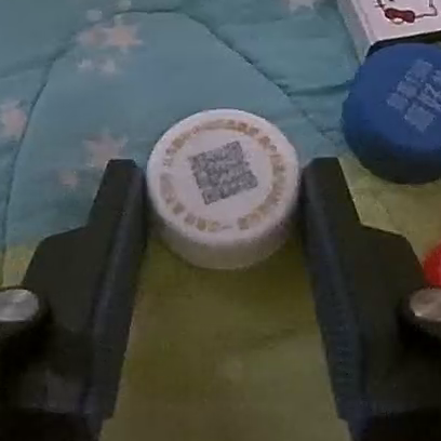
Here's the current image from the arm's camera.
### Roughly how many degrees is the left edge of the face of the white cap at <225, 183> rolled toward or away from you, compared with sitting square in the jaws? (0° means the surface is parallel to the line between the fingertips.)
toward by 1 degree

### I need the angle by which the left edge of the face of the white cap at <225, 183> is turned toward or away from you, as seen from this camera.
toward by 2 degrees

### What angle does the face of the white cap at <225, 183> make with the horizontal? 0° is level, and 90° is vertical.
7 degrees

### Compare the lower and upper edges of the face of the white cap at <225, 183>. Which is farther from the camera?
upper

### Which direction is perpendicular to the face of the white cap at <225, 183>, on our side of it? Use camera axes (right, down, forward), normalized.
[0.03, -0.25, -0.97]

